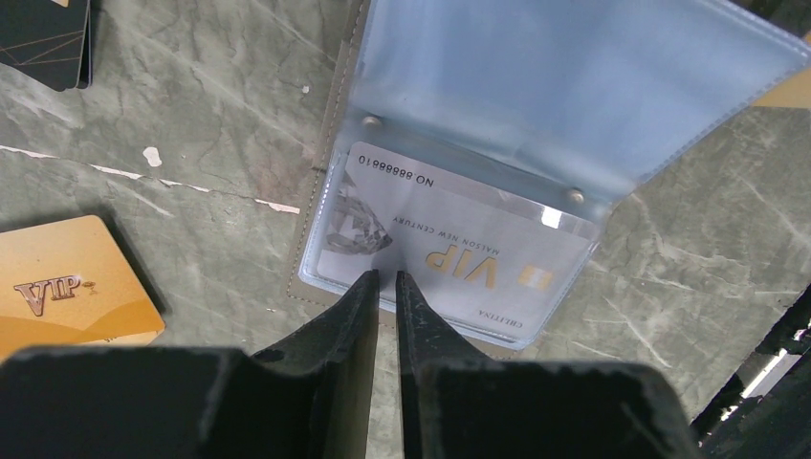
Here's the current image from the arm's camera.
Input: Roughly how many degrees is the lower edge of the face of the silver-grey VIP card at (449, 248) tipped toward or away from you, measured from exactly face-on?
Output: 31 deg away
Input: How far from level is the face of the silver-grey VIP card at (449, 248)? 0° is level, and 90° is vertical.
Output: 2 deg
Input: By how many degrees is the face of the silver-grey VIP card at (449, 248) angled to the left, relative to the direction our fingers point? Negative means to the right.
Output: 2
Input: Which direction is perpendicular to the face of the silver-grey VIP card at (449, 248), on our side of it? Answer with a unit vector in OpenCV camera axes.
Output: x=-0.03, y=0.48, z=-0.88
